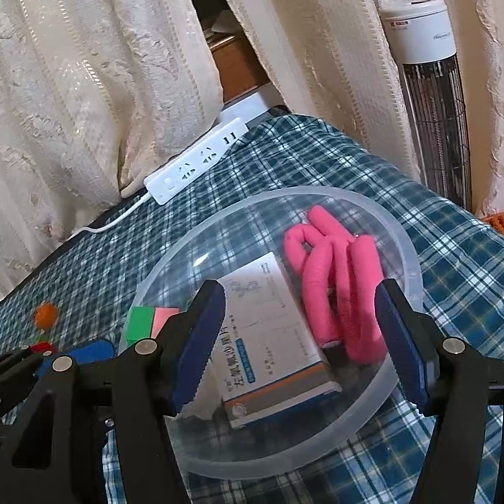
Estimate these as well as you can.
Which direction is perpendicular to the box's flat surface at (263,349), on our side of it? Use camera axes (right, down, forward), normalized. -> x=-0.42, y=-0.52, z=-0.74
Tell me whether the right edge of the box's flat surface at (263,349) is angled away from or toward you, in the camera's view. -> toward
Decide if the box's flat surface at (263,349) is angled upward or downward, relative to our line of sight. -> up
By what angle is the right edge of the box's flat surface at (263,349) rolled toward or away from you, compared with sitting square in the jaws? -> 18° toward
